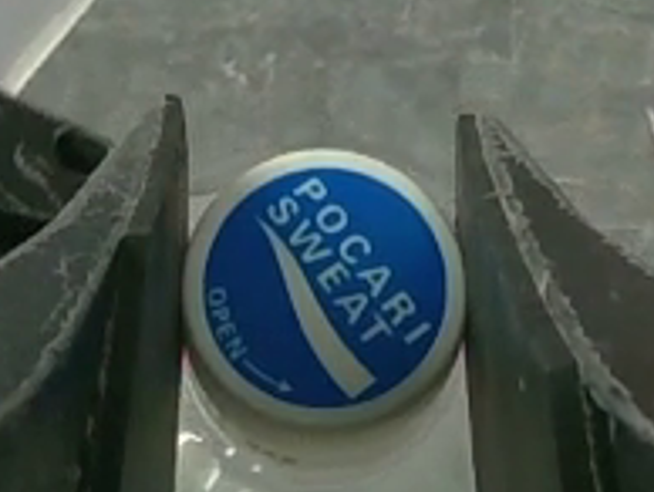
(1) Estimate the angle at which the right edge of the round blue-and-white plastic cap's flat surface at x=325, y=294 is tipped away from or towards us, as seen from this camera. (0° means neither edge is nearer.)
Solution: 2° away from us
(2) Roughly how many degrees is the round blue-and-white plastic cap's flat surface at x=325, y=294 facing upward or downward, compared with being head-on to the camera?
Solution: 13° upward
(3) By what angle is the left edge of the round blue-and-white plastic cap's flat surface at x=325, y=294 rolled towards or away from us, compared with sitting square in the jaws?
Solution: 3° towards us
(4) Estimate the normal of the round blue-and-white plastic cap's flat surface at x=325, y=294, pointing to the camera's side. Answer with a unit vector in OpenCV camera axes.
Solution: x=0.04, y=-0.26, z=-0.97
